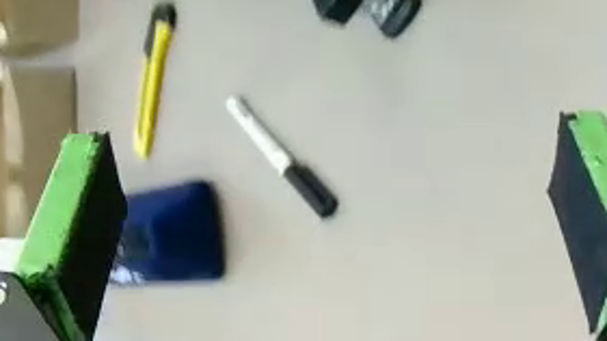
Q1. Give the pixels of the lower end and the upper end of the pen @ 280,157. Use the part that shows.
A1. 332,213 and 228,99

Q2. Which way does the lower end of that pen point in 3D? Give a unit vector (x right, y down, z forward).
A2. x=0.51, y=0.55, z=-0.66

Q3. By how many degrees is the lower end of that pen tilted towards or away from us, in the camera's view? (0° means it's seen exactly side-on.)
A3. 44° towards us

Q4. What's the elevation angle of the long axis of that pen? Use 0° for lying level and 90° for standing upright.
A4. 2°

